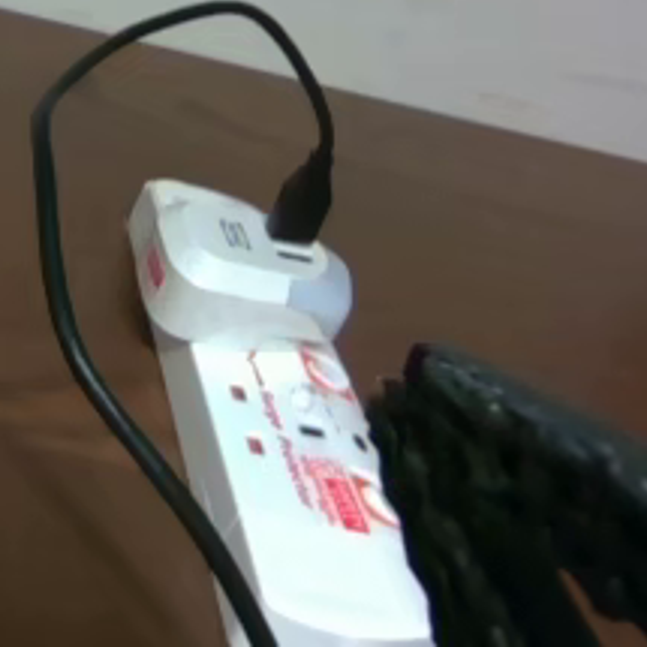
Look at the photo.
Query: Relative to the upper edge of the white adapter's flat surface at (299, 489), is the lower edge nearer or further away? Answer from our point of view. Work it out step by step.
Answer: Normal (right, down, forward): [0.41, -0.74, -0.53]
Result: nearer
